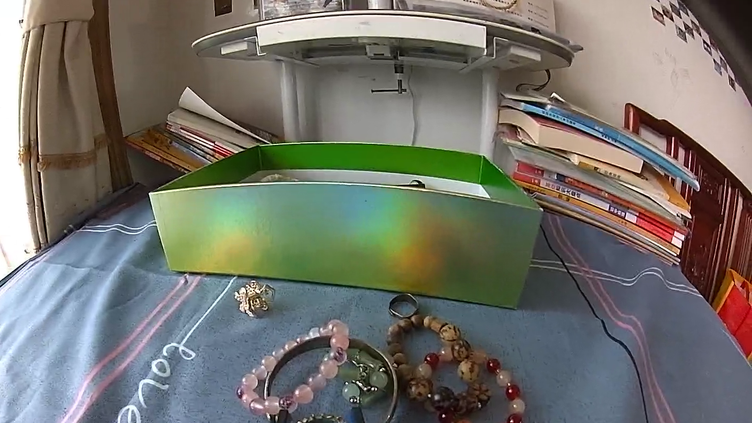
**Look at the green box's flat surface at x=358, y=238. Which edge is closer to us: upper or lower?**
upper

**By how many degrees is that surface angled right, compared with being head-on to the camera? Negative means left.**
-11

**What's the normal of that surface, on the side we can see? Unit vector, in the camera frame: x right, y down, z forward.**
x=-0.12, y=0.34, z=-0.93

